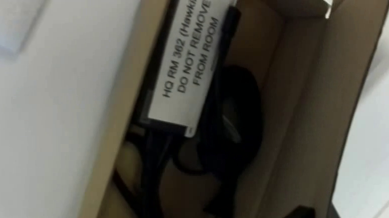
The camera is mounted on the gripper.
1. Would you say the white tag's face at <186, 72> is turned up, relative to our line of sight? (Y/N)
N
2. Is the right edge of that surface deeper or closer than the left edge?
deeper
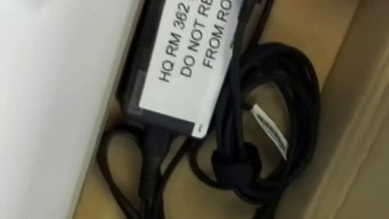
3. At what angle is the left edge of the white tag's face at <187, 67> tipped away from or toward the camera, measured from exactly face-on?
toward by 11 degrees
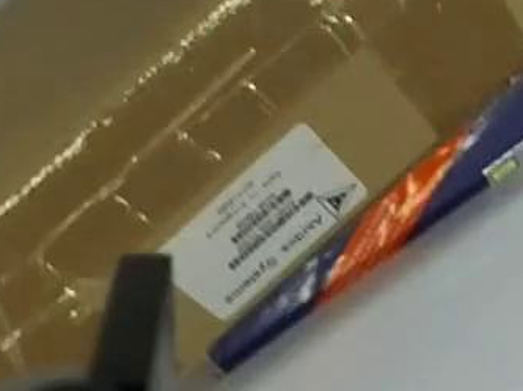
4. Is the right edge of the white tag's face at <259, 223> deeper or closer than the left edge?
deeper
